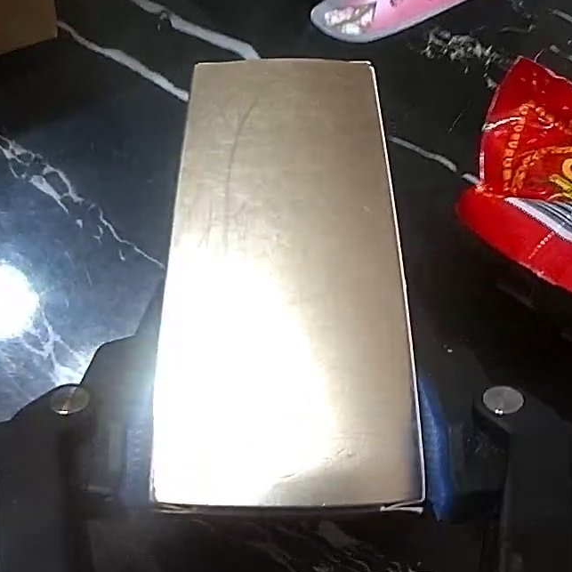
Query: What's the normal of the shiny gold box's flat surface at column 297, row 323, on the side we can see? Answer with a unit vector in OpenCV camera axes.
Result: [0.00, -0.39, -0.92]
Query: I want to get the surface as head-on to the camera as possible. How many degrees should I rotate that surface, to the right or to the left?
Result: turn it to the left by 1°
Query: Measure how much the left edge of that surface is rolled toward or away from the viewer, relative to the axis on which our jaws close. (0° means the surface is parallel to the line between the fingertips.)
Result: away from the viewer by 2°
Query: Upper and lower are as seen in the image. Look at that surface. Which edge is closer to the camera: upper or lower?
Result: the lower edge
